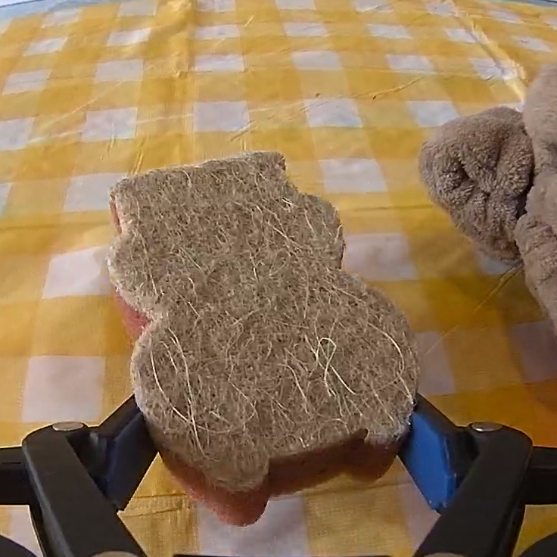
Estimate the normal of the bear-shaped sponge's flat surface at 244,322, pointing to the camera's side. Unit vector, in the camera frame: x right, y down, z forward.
x=0.05, y=-0.63, z=-0.78
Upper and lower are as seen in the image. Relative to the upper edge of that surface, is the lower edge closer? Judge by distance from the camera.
Yep
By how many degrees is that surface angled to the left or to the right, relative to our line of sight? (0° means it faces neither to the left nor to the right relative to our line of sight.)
0°
